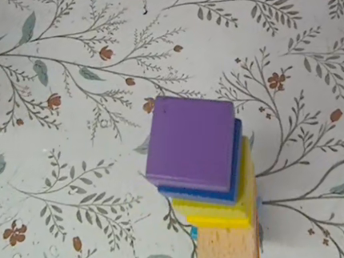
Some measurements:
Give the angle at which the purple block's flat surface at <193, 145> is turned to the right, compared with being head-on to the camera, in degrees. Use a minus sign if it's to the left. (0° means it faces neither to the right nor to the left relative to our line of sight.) -5
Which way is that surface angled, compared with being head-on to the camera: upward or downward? Upward.
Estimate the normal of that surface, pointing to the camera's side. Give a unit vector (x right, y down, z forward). [-0.12, -0.20, -0.97]
